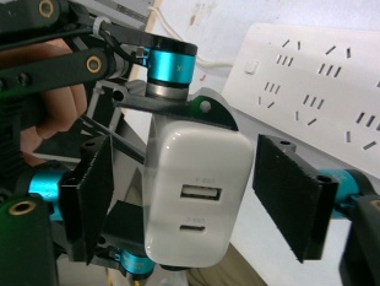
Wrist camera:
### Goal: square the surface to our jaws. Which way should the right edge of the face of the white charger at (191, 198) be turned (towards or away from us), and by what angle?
turn it 1° towards us

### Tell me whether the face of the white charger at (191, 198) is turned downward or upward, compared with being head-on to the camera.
down

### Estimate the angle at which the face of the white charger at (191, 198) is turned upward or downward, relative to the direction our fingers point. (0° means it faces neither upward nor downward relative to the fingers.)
1° down

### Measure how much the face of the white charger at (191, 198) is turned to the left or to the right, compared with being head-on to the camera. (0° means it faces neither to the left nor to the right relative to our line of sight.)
9° right

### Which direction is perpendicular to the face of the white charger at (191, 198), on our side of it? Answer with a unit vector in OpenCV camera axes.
[0.14, 0.34, -0.93]

